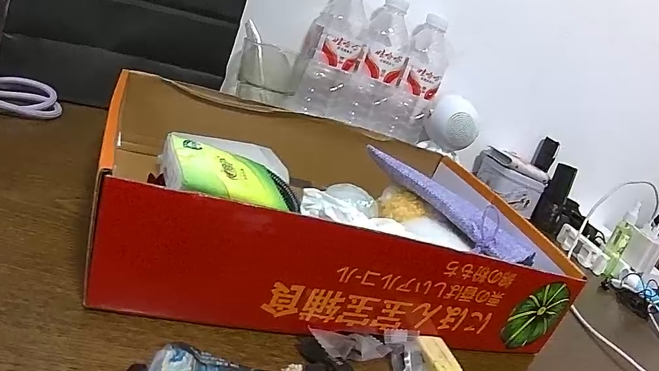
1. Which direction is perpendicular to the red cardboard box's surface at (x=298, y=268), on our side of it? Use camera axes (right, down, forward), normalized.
(0.30, 0.46, -0.84)
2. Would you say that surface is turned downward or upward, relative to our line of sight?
Downward.
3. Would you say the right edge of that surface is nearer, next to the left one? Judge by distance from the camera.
No.
